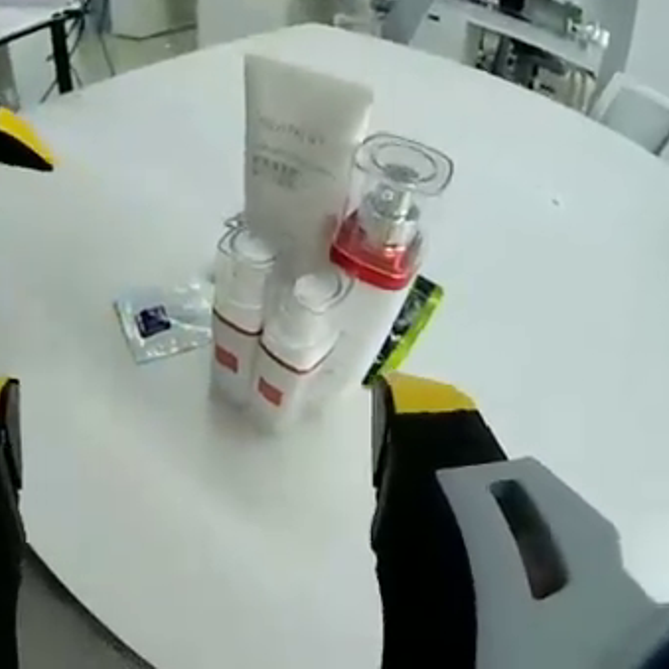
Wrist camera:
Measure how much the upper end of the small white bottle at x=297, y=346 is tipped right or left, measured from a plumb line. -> right by 3 deg
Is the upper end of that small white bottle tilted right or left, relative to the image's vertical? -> right
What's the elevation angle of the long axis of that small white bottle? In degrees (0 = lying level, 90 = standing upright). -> 81 deg
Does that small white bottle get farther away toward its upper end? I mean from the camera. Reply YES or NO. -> NO
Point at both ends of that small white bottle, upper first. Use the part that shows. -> x=325, y=266 and x=265, y=425
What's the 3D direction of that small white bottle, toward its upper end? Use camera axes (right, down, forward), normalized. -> (0.28, -0.69, -0.67)
